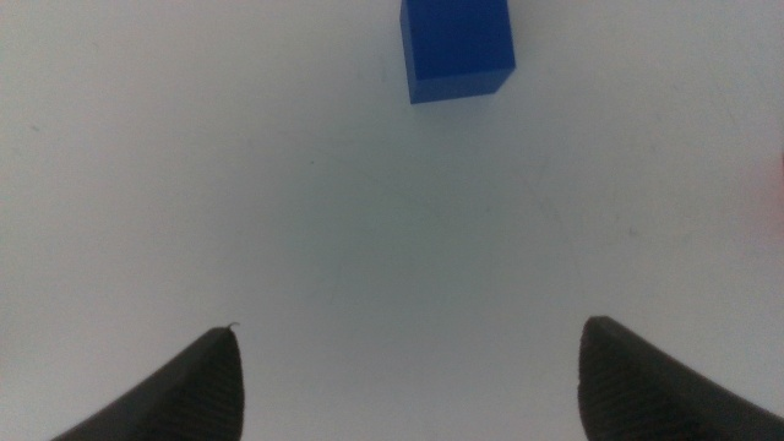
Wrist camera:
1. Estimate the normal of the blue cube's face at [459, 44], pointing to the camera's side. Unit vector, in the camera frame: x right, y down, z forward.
(0.02, -0.05, -1.00)
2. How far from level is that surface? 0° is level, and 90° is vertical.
3 deg
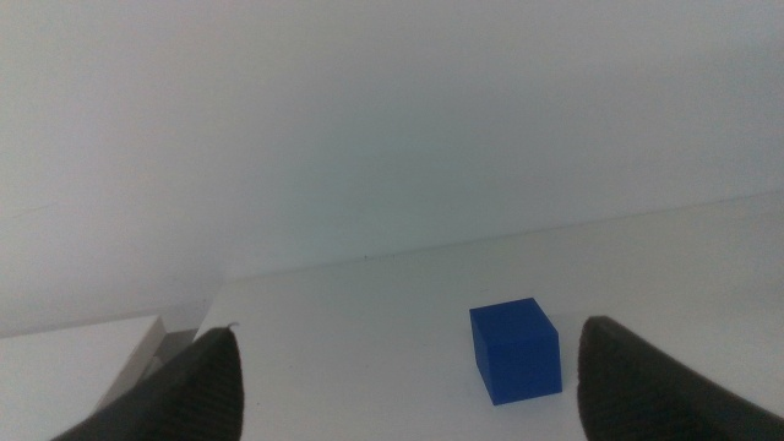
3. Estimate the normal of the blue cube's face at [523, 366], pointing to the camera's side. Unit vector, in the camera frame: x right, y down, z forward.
(0.10, 0.40, -0.91)
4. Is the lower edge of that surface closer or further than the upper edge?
further
